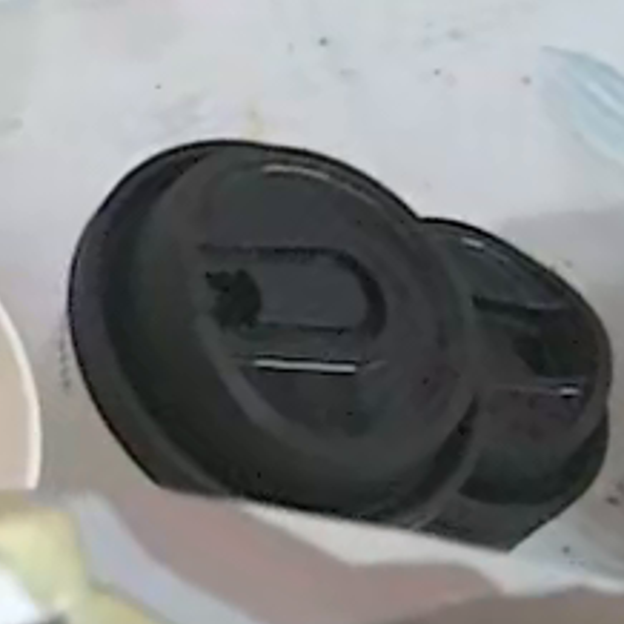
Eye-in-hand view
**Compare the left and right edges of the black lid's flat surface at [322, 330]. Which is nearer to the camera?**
The left edge.

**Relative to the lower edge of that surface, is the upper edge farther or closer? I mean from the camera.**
Farther.

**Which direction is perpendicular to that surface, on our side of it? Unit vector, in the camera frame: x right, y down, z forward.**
x=0.50, y=-0.45, z=-0.73

